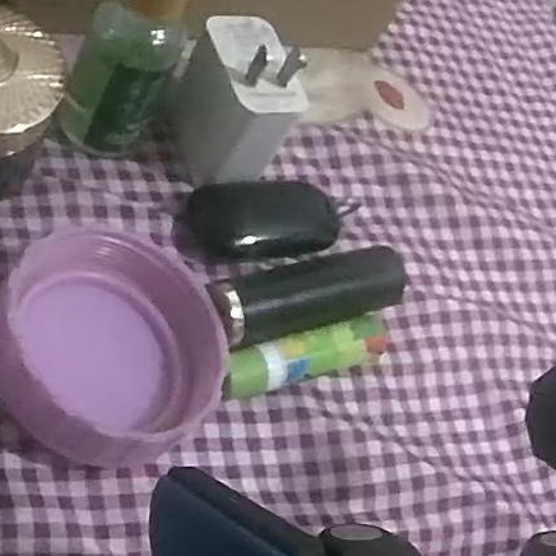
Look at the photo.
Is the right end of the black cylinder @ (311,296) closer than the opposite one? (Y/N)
N
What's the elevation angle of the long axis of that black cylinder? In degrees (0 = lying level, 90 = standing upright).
2°
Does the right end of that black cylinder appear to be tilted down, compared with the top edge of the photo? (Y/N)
N
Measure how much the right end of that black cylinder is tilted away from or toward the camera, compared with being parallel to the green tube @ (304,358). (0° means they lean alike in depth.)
3° away
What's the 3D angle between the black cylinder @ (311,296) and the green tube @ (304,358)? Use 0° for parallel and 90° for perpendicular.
3°
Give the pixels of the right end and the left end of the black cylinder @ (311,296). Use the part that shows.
(406,271) and (215,319)
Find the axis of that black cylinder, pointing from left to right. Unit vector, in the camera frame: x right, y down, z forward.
x=0.78, y=-0.17, z=0.60
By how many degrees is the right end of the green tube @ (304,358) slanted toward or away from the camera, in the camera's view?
35° away
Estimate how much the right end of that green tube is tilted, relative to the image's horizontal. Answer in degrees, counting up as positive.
16
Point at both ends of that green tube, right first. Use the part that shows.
(387,334) and (221,381)
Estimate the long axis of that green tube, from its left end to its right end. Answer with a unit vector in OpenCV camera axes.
x=0.81, y=-0.18, z=0.56
